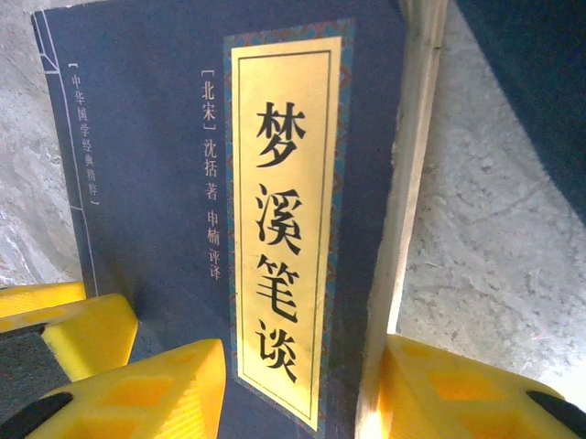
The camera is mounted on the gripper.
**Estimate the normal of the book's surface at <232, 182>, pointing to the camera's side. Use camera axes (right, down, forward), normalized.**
(-0.53, 0.24, -0.81)

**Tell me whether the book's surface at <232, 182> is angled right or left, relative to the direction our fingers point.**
left

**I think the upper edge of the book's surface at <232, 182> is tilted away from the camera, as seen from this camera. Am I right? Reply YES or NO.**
NO

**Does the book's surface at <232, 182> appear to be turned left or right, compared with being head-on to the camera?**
left

